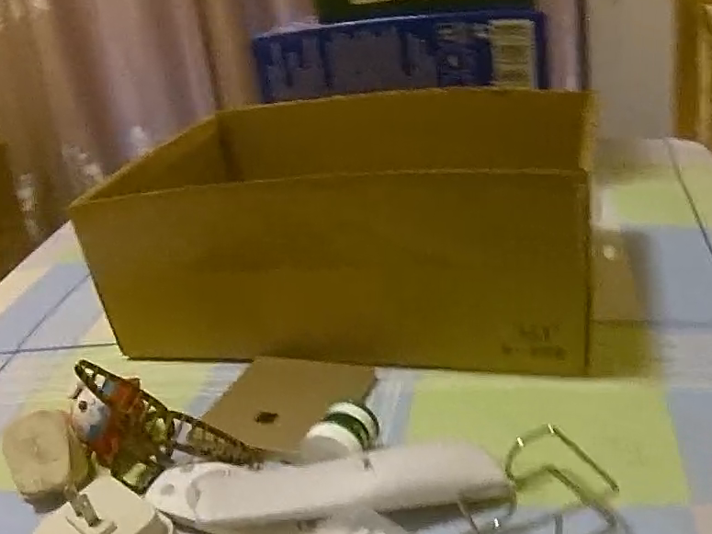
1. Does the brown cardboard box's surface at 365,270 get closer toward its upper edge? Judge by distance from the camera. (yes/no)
Yes
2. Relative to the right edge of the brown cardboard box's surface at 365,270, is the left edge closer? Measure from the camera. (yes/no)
No
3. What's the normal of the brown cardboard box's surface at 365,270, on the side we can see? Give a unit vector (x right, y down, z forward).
x=-0.30, y=0.47, z=-0.83
